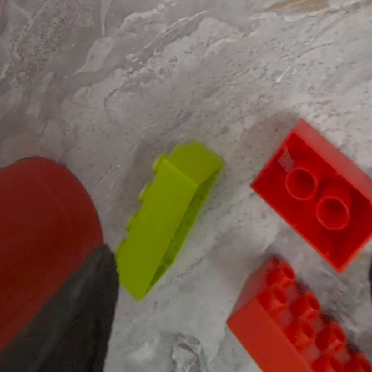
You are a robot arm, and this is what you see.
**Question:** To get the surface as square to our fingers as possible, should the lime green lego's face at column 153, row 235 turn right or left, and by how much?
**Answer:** turn it 23° right

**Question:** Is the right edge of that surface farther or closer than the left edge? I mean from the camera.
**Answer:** closer

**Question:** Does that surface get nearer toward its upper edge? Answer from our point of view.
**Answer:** yes

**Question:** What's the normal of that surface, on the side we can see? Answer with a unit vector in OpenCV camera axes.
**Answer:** (-0.48, 0.34, -0.81)

